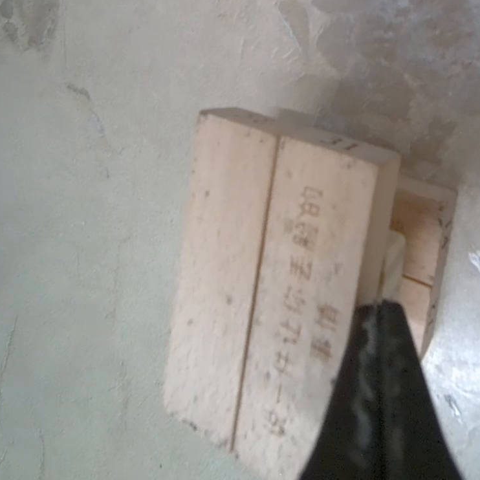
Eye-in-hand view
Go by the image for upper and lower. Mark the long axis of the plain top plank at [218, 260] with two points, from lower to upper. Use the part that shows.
[191, 451] and [240, 109]

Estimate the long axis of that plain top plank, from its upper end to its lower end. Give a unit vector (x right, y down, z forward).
[-0.10, 0.90, 0.42]

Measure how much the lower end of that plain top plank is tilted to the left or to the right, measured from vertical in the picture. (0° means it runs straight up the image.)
8° left

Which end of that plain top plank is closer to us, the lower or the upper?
Upper

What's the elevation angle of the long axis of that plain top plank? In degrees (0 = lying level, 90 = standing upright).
1°

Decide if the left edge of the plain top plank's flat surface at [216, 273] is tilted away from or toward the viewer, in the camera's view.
Away

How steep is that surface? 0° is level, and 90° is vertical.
2°

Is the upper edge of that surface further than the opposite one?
No

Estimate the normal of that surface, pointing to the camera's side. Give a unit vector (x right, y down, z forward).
[-0.65, 0.26, -0.71]

